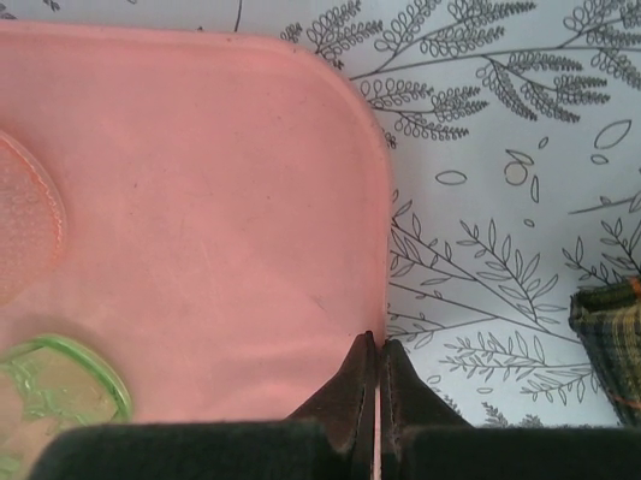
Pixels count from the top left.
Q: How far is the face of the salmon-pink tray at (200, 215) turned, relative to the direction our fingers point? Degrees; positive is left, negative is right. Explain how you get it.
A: Normal (right, down, forward): x=-0.32, y=0.37, z=-0.87
Fingers: x=0.10, y=-0.70, z=0.71
Result: 12
